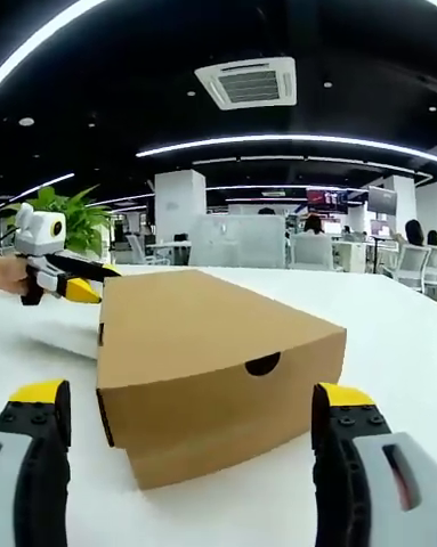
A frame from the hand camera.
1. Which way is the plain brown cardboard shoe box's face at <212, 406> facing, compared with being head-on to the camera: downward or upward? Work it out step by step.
Normal (right, down, forward): (0.44, 0.16, -0.88)
Result: Down.
